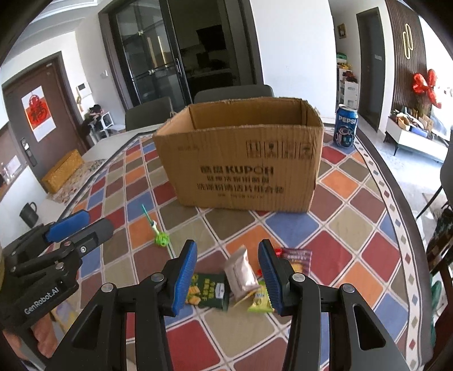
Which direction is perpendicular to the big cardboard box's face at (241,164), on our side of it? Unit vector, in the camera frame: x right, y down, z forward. (-0.23, 0.68, -0.70)
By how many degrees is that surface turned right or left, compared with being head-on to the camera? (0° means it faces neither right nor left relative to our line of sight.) 12 degrees left.
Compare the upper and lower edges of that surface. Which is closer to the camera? The upper edge.
